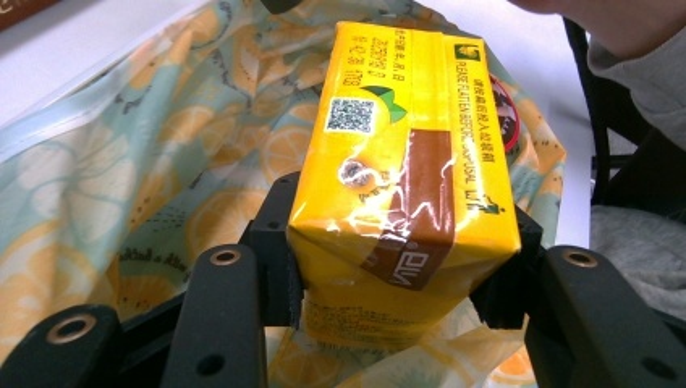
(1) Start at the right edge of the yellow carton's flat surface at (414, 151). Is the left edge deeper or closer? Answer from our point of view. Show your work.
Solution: Normal (right, down, forward): [0.08, -0.50, -0.86]
Result: closer
